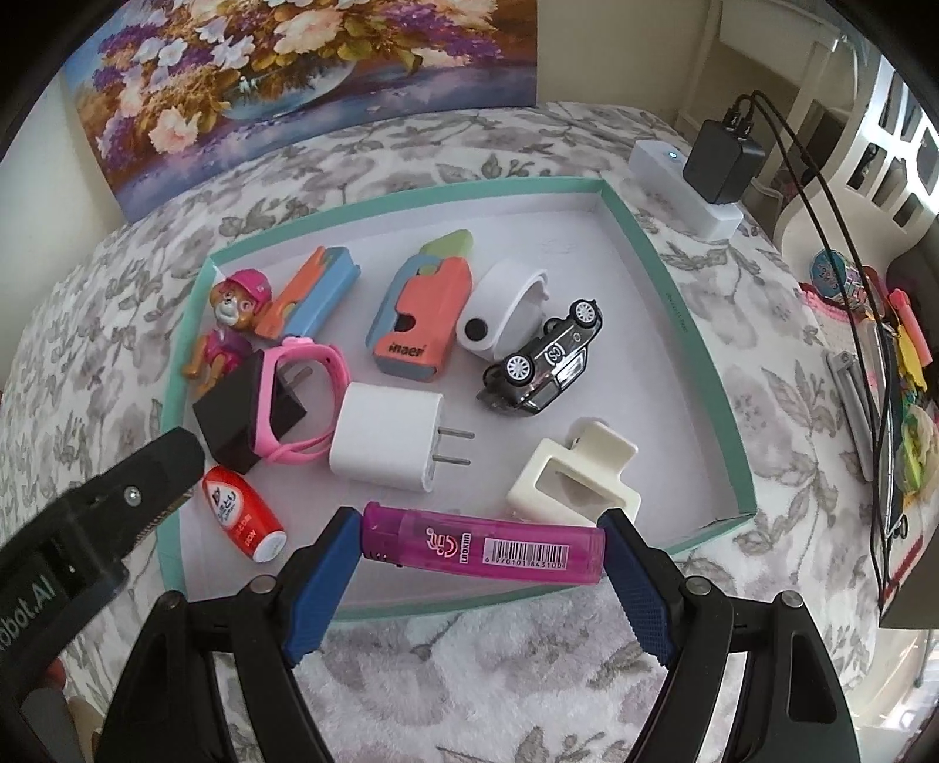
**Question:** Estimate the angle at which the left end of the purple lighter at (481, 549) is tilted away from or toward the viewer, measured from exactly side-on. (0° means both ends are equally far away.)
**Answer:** 9° away.

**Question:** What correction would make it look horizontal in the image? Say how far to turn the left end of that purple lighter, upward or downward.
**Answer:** Turn it 7° down.

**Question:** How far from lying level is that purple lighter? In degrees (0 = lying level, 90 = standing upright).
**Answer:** 8°.

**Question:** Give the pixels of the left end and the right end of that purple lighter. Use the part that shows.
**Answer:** (359, 527) and (603, 559)

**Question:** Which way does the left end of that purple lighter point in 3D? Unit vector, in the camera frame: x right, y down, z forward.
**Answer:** (-0.98, -0.05, 0.21)

